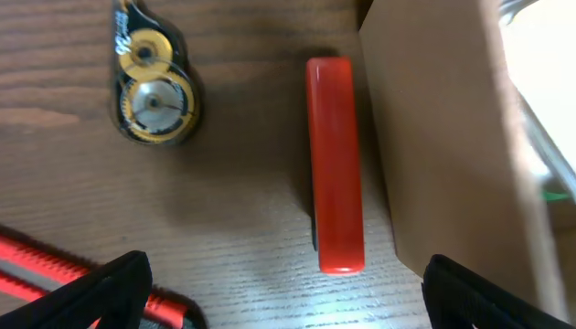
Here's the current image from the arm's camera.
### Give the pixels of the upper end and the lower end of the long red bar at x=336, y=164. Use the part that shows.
x=328, y=56 and x=344, y=273

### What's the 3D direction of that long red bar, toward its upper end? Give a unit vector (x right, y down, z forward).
(-0.05, -0.99, 0.16)

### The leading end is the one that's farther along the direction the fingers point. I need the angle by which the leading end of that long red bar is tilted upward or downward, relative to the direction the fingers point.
up by 55 degrees

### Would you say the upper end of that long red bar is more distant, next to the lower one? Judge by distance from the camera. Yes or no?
yes

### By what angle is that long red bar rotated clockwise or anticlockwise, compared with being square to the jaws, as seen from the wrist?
anticlockwise by 4 degrees

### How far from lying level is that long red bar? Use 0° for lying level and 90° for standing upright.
6 degrees

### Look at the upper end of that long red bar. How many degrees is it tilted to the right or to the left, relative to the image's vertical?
left by 4 degrees

